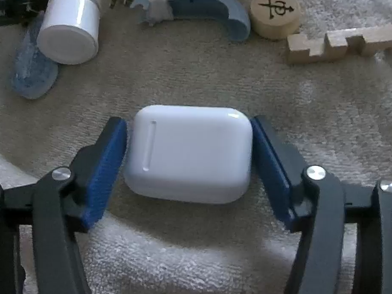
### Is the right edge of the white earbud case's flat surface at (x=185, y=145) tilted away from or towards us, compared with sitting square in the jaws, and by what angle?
Towards by 11°.

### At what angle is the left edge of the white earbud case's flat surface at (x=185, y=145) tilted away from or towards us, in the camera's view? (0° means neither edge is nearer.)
Away by 11°.

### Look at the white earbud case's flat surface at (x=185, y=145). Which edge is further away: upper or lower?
Upper.

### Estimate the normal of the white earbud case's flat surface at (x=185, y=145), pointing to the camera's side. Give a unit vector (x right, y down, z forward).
[-0.15, -0.20, -0.97]

